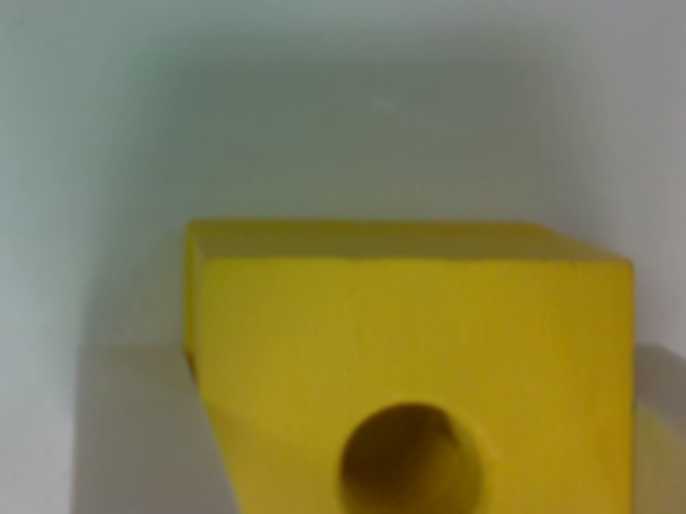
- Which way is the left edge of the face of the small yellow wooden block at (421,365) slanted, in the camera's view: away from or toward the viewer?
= Toward the viewer.
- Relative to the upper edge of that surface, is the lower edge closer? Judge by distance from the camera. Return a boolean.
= False
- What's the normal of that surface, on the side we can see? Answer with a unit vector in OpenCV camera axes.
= (0.18, 0.19, -0.97)
